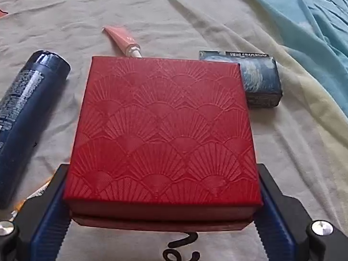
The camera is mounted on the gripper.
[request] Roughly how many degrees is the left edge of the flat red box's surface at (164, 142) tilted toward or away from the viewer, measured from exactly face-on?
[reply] 3° toward
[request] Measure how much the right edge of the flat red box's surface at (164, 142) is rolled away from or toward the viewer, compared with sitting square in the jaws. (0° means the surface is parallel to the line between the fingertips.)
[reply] 2° away
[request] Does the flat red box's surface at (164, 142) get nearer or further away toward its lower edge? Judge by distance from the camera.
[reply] nearer
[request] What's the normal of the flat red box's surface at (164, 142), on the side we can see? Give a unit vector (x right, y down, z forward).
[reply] [0.07, -0.50, -0.86]
